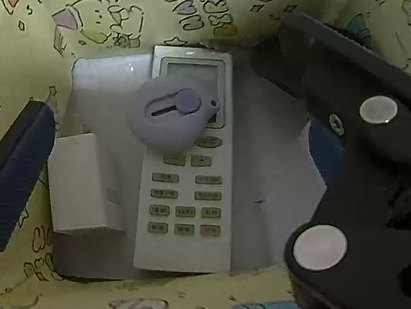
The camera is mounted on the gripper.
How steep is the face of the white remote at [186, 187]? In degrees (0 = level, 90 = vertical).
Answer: 5 deg
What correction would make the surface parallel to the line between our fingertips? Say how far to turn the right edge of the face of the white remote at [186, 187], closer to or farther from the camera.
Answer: 0 deg
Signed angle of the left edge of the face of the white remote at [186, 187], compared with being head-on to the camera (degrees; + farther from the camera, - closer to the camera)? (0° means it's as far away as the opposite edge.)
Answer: -2
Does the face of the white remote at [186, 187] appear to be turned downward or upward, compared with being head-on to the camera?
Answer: Upward
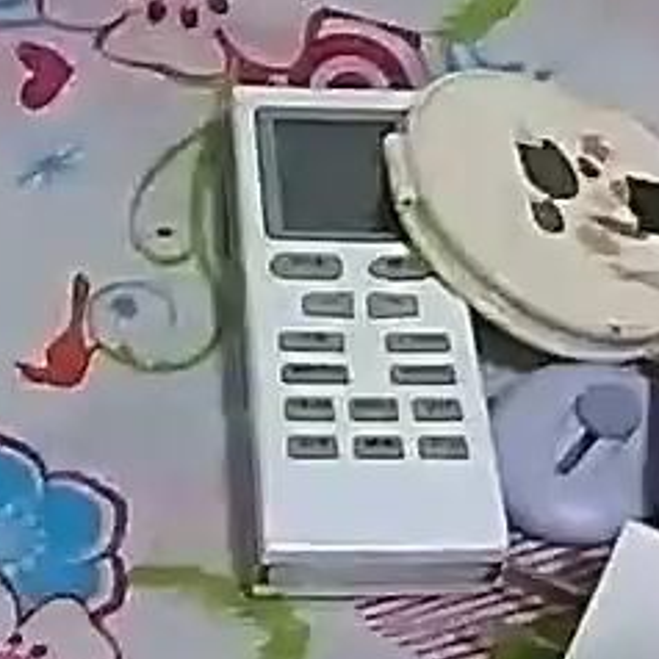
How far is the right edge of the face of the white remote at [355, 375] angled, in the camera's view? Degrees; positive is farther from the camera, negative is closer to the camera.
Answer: 11
